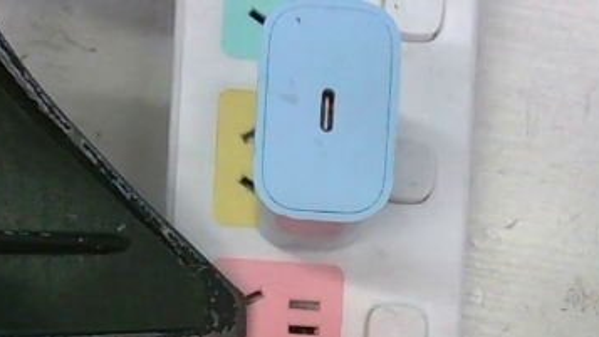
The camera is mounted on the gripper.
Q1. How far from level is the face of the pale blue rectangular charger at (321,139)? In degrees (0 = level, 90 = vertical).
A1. 8 degrees

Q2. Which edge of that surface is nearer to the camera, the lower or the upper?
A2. lower

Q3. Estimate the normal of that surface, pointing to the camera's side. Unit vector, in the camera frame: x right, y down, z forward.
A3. x=-0.02, y=-0.27, z=-0.96

